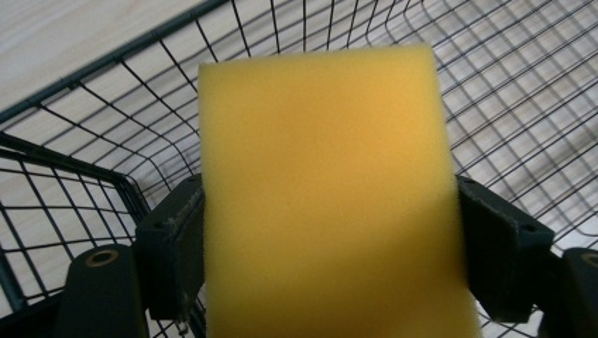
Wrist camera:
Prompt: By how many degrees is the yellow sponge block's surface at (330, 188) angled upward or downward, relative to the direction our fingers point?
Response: Up by 26°

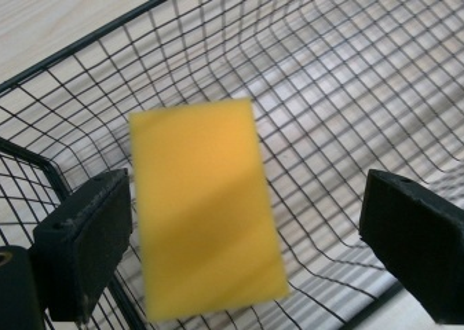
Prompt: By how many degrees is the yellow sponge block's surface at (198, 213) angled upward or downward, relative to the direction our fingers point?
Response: Up by 32°

